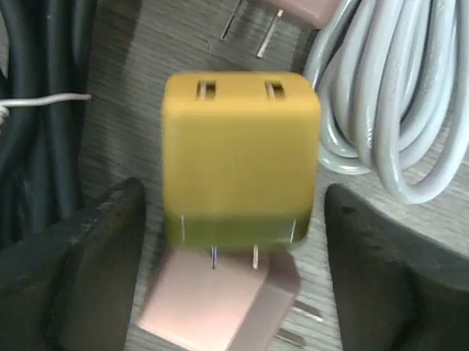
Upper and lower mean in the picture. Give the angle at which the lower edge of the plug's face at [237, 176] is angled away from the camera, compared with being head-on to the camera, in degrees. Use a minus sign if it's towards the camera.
24
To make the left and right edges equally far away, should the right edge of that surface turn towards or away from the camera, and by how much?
turn it 4° towards the camera
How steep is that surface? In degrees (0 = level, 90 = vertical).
8°
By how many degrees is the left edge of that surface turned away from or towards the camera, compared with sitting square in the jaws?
4° towards the camera
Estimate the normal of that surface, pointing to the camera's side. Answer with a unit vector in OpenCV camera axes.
x=0.05, y=0.41, z=-0.91
